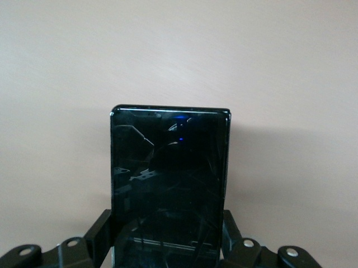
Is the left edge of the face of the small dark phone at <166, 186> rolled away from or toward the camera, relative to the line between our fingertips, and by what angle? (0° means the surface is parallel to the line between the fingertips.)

away by 6 deg

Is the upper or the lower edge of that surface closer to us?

upper

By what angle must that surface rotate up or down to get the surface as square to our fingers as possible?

turn it up by 1 deg

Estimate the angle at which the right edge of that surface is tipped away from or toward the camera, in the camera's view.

toward by 11 deg

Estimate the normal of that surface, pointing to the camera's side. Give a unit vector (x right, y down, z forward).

(-0.12, 0.10, -0.99)

